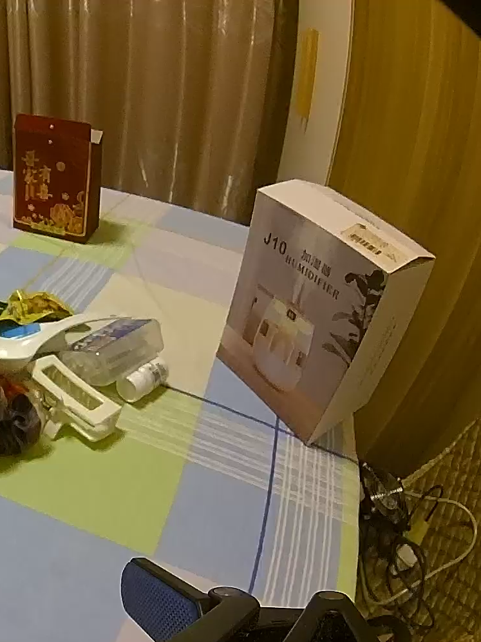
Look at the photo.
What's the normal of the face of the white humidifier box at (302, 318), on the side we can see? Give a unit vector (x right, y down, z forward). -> (-0.64, 0.23, -0.73)
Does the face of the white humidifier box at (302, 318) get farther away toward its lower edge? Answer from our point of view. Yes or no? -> yes
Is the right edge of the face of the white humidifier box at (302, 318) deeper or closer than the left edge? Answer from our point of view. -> closer
